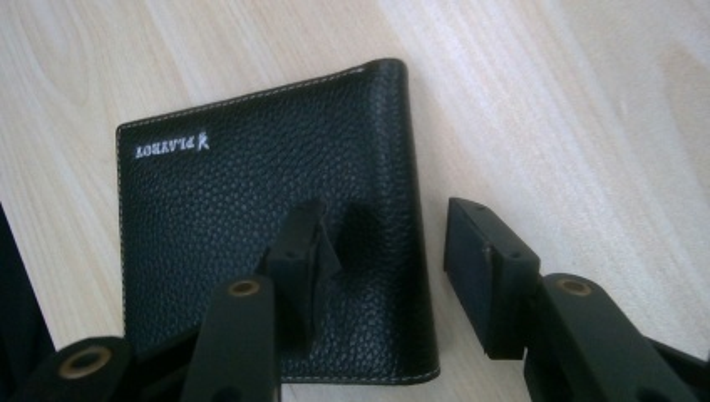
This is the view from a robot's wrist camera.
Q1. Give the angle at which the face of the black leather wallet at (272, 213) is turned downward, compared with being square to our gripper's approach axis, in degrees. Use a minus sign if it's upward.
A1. -19

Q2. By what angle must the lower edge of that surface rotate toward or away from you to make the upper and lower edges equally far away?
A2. 0°

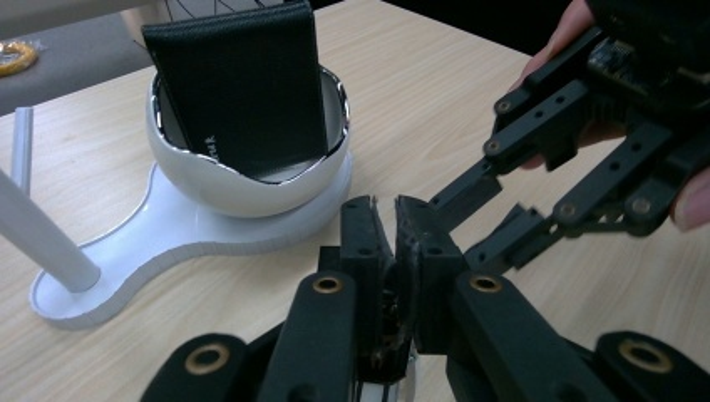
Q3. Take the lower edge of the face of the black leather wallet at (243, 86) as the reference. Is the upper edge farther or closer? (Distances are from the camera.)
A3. Closer

